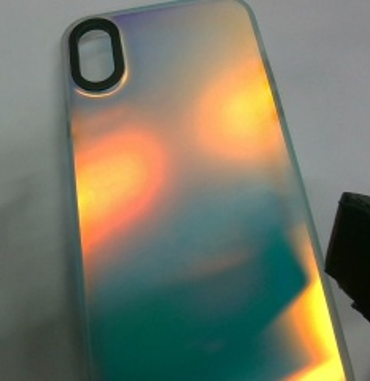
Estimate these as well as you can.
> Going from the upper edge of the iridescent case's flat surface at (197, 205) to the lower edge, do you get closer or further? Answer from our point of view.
closer
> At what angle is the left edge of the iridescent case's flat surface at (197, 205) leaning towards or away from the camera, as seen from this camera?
9° towards the camera
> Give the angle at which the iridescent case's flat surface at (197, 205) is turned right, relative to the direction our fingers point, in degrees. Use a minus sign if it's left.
-3
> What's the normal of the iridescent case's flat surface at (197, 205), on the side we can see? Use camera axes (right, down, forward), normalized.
(0.12, -0.27, -0.96)
